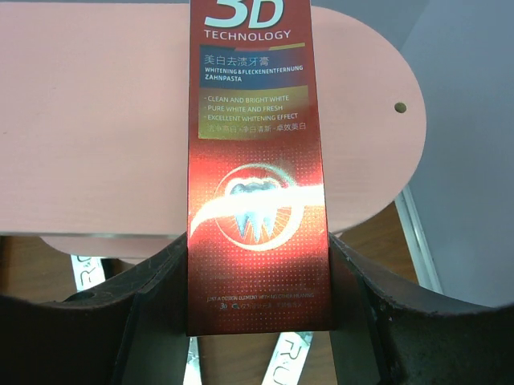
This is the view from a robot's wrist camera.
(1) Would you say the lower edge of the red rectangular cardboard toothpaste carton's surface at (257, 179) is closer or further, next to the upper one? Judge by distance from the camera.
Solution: Closer.
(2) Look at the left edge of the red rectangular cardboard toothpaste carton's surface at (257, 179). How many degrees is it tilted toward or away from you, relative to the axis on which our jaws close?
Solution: Toward me by 1°.
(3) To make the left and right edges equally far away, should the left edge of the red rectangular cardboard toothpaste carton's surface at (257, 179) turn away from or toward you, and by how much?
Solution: 0°.
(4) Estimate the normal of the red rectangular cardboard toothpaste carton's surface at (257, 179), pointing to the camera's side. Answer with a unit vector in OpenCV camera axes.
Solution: [0.00, -0.22, -0.98]
